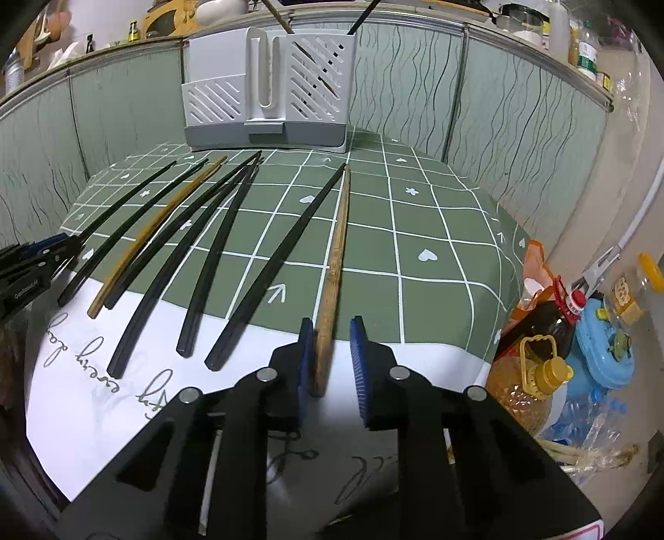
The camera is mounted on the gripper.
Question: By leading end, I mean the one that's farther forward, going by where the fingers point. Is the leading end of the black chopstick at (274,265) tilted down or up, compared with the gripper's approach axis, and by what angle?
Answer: up by 30 degrees

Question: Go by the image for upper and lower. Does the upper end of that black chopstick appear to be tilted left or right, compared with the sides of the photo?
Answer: right

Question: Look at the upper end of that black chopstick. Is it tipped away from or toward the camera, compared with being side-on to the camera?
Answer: away from the camera

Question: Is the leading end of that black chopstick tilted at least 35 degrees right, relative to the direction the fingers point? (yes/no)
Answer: no

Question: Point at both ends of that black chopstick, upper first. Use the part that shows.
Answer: (344,163) and (210,369)

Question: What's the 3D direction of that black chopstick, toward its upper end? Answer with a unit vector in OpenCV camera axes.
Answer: x=0.30, y=-0.68, z=0.67

